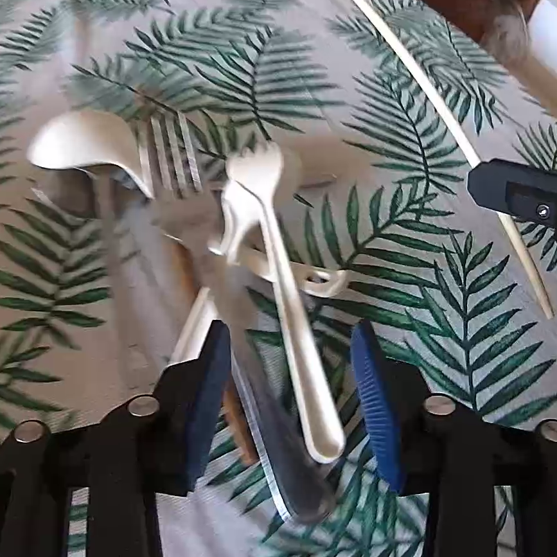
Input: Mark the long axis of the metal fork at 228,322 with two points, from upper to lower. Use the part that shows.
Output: 158,115 and 317,521
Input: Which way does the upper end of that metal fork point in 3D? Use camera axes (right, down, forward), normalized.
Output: [-0.39, -0.85, 0.35]
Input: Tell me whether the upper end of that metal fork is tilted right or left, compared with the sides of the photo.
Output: Left
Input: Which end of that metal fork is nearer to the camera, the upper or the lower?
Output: Lower
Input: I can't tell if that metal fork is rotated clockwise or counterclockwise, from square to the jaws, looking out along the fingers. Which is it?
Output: Counterclockwise
